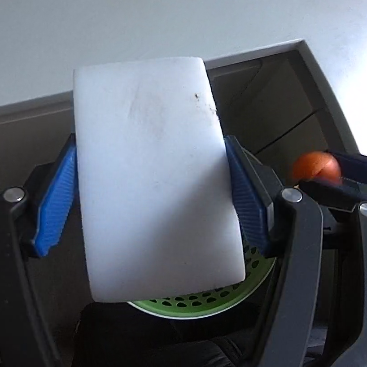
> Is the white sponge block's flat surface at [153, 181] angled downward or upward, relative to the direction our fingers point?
up
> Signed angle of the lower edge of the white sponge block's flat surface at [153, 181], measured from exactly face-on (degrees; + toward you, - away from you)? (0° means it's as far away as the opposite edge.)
3
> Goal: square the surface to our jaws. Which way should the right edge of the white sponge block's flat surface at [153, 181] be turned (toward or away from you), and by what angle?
turn it 3° toward me
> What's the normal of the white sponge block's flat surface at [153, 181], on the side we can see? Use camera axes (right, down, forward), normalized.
x=0.17, y=-0.04, z=-0.98
